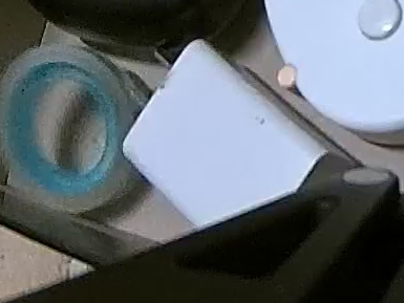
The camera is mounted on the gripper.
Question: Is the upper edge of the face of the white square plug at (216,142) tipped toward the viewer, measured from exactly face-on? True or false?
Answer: false

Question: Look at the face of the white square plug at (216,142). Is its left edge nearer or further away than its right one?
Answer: further away

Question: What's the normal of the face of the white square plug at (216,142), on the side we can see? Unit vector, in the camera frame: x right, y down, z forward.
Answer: x=-0.55, y=-0.18, z=-0.82

